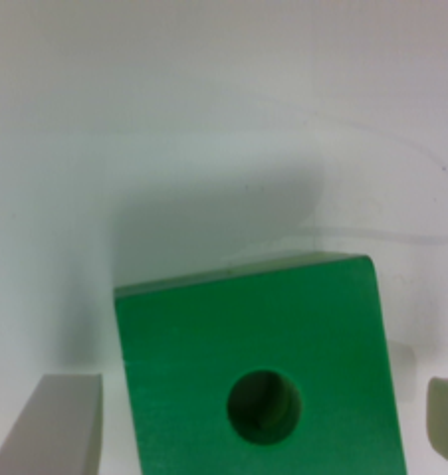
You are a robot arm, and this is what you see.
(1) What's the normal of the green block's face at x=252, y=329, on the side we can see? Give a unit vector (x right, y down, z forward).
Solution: [0.14, 0.00, -0.99]
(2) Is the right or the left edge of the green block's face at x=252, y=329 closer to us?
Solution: left
